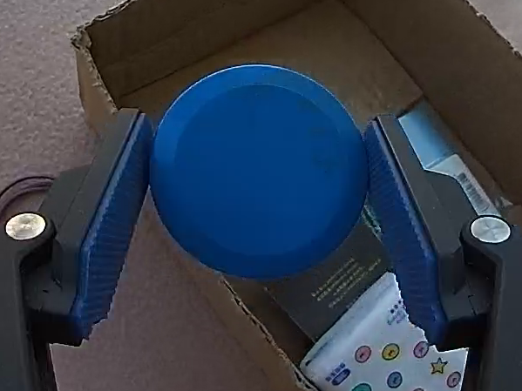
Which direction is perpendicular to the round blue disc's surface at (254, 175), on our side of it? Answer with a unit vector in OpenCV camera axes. (0.16, -0.02, -0.99)
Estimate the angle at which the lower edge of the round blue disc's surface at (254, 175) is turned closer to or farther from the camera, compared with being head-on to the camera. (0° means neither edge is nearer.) closer to the camera by 3°
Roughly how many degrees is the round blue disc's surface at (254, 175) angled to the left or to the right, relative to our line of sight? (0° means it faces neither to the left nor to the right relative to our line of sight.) to the right by 8°
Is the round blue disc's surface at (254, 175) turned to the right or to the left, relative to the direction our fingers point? to the right
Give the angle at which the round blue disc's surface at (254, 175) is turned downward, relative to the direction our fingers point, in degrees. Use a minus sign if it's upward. -39
